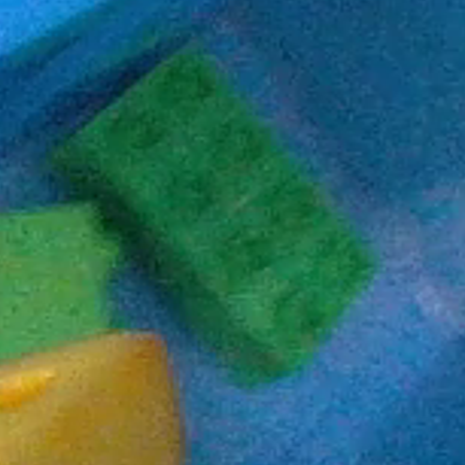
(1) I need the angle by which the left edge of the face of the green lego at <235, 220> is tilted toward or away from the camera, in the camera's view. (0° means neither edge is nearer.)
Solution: 29° toward the camera
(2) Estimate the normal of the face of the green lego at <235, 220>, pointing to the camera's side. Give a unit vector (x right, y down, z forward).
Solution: x=0.48, y=-0.19, z=-0.86
